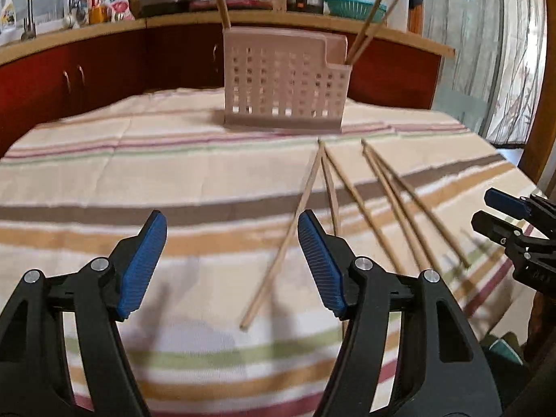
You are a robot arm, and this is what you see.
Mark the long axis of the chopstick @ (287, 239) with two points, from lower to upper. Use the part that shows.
(242, 329) and (323, 144)
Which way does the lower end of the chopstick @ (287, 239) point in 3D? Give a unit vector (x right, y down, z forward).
(-0.32, 0.63, -0.71)
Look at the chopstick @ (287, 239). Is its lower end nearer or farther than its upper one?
nearer
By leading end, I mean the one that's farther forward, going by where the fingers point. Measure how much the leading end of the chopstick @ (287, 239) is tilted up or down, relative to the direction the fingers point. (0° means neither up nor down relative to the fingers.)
17 degrees up
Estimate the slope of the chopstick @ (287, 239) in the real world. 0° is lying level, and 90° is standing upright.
0 degrees
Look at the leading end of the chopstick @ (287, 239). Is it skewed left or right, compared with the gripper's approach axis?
right
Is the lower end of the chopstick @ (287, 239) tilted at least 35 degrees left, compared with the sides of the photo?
no
